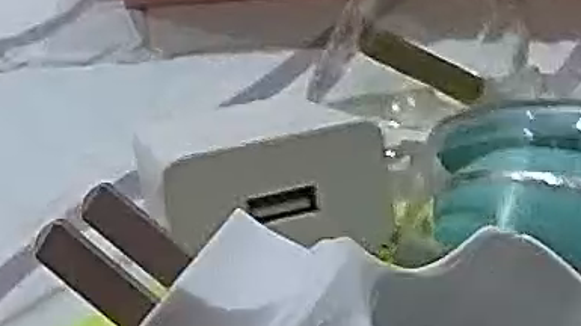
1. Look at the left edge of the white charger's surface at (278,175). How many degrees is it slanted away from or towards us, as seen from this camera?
Towards by 4°.
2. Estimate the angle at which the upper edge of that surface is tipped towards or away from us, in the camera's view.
Towards by 3°.
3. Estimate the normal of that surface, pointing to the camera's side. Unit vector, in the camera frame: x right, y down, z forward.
x=0.08, y=0.04, z=-1.00
